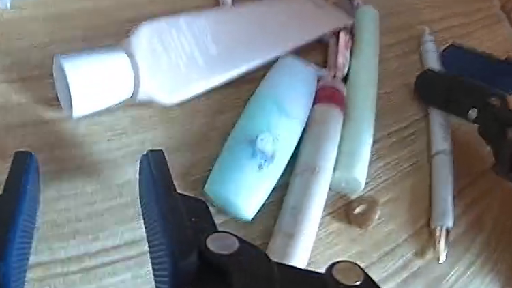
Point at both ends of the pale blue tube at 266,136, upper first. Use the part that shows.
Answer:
301,59 and 225,211
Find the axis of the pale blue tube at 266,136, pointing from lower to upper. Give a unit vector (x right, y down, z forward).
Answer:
[0.39, -0.75, 0.54]
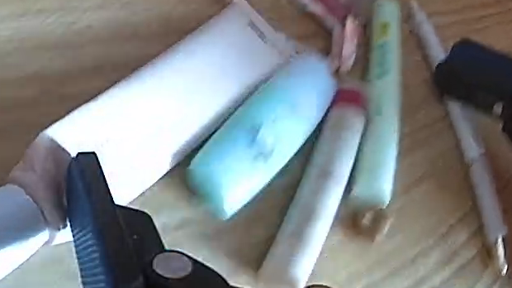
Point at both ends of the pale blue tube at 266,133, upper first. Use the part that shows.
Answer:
325,59 and 201,203
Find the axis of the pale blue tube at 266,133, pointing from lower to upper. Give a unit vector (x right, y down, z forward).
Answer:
[0.53, -0.58, 0.62]
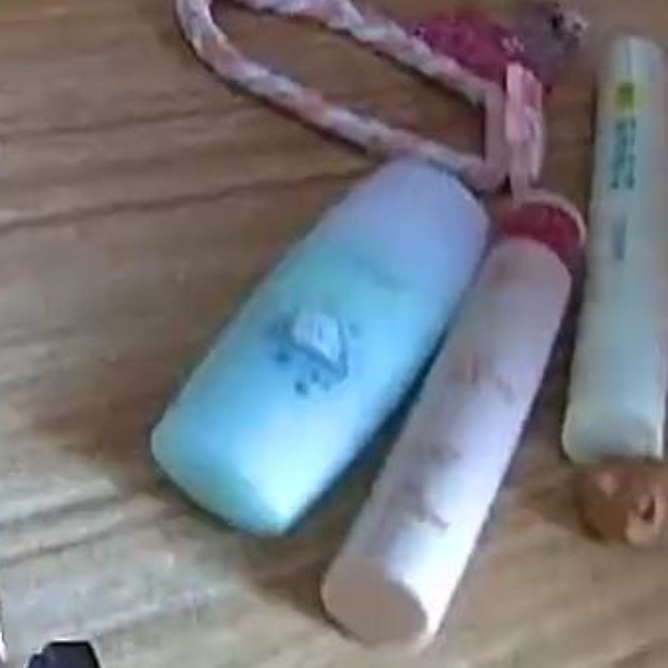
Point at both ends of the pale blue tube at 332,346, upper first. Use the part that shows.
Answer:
459,182 and 200,507
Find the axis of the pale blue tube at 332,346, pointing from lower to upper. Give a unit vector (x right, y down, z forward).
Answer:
[0.47, -0.57, 0.67]
